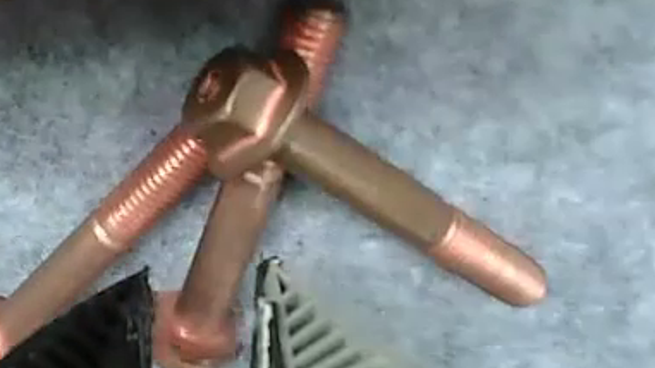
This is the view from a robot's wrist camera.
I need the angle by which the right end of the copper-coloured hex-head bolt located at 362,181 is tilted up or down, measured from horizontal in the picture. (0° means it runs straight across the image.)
Down by 33 deg
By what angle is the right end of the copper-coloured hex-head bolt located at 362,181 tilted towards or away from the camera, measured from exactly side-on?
Away by 31 deg
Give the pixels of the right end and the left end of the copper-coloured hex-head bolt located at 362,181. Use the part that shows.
543,296 and 199,77
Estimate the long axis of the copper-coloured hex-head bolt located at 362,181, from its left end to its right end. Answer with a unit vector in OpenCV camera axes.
x=0.75, y=0.48, z=0.46
